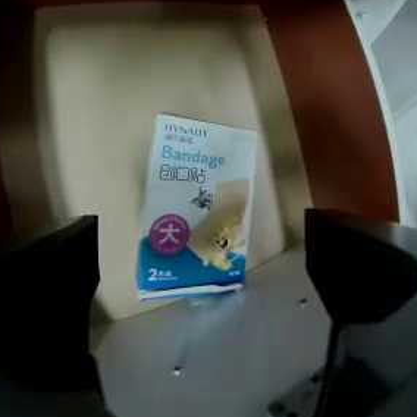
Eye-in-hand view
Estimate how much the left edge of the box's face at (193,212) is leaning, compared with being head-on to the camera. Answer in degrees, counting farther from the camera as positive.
-19
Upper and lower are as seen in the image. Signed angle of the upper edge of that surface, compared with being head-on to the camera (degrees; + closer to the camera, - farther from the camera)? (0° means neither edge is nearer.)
14
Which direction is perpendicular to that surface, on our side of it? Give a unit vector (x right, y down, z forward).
[0.39, 0.21, -0.90]
